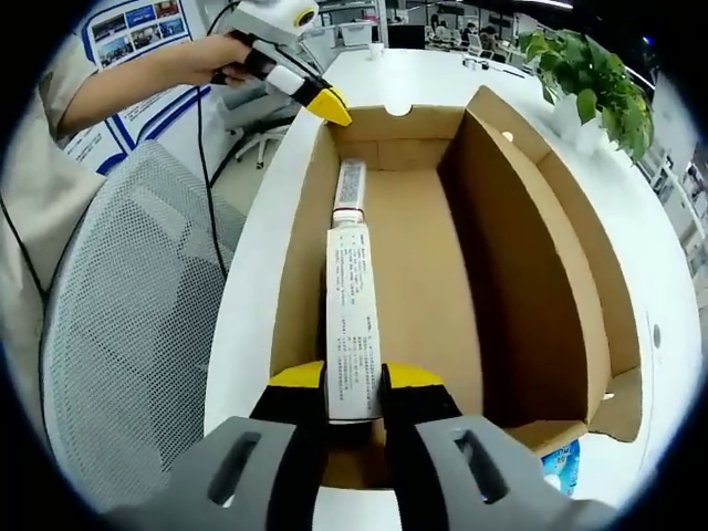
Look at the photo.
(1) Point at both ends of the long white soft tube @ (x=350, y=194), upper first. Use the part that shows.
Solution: (x=354, y=159) and (x=346, y=229)
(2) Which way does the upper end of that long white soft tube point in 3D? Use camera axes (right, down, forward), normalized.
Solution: (0.06, -0.88, 0.48)
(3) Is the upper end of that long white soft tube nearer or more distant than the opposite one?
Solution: More distant
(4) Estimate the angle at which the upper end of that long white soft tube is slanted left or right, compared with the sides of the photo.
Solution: 6 degrees right
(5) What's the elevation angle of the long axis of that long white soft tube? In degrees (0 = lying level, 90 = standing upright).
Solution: 1 degree
